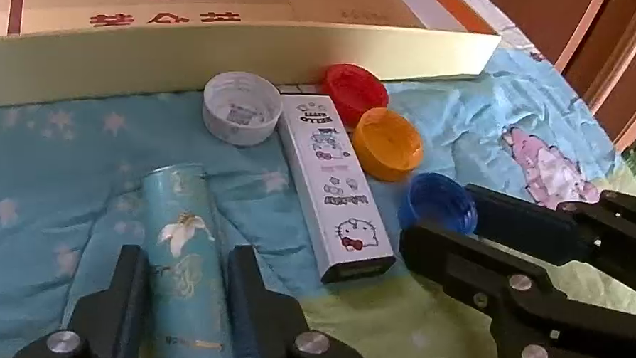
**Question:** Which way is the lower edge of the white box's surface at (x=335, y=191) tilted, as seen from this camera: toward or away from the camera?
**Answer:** Toward.

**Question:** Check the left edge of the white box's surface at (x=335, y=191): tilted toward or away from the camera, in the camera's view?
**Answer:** Toward.

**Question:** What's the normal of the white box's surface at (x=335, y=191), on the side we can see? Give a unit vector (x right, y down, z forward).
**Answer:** [0.31, -0.60, -0.74]

